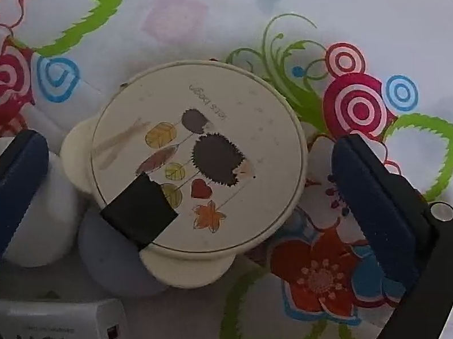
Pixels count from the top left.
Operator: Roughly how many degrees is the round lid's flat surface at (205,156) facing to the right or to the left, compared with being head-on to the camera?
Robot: 0 deg.
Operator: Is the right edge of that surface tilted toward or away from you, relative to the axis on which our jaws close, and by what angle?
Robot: 3 deg toward me.
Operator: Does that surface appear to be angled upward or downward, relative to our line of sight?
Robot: Upward.
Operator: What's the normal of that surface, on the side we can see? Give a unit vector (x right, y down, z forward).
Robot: [0.05, -0.19, -0.98]
